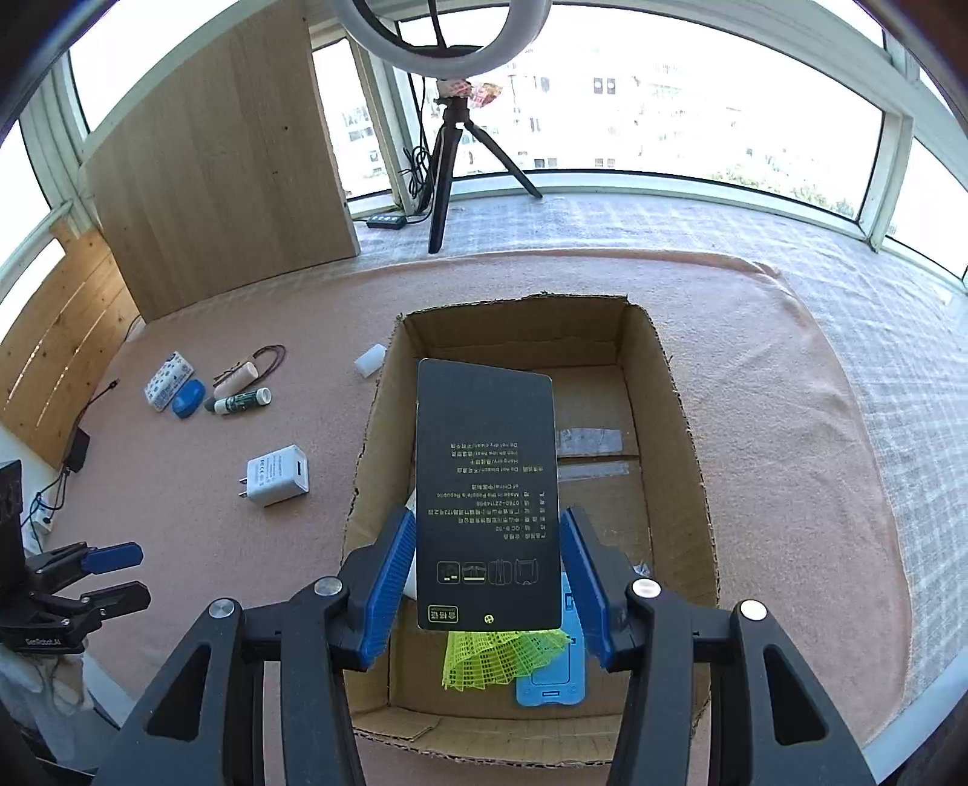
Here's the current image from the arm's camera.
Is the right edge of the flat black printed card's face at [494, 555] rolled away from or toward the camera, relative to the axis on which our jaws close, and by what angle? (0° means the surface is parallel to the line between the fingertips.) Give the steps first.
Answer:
Normal (right, down, forward): x=0.02, y=-0.27, z=-0.96
Line between the fingertips: x=1.00, y=0.00, z=0.00
Result: 1 degree away from the camera
